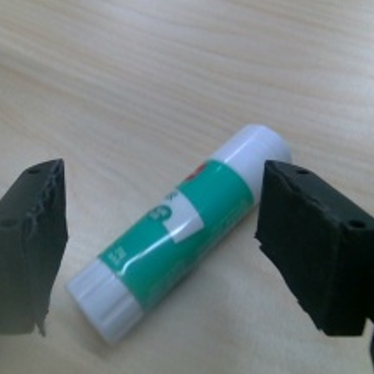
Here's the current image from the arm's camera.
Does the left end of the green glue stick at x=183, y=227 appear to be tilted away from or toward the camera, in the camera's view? toward
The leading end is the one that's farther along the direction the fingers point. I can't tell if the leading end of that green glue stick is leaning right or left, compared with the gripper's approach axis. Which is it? right
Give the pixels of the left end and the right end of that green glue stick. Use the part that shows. x=89, y=321 and x=276, y=134
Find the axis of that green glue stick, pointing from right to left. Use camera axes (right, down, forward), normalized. [-0.66, 0.64, -0.40]
